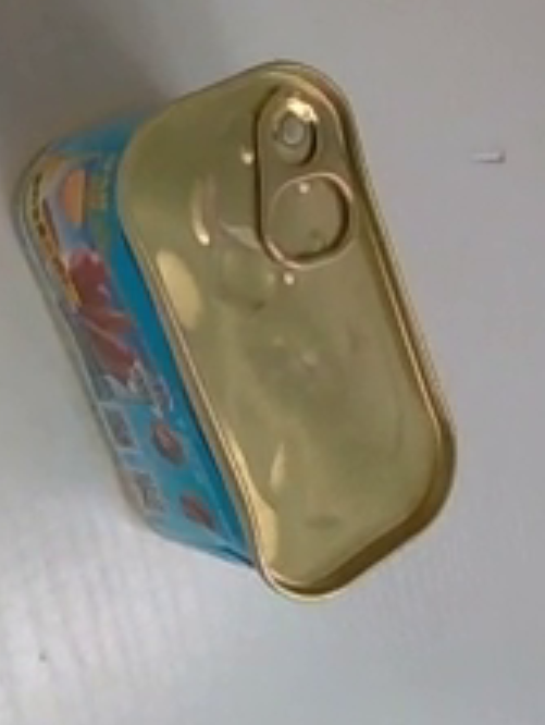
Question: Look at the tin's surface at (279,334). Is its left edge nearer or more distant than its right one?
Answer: Nearer

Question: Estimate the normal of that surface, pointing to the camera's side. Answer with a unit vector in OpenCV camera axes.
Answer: x=0.56, y=0.04, z=-0.83

